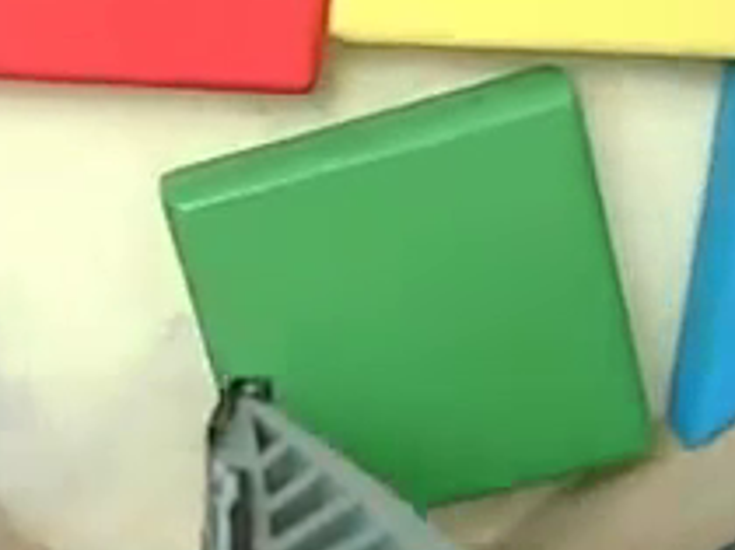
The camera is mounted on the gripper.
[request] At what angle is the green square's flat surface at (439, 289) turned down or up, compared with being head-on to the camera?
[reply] 21° down
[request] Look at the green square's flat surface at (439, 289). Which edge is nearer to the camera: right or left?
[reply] left
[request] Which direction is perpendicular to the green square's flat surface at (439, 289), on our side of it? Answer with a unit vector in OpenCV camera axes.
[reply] [0.15, 0.34, -0.93]
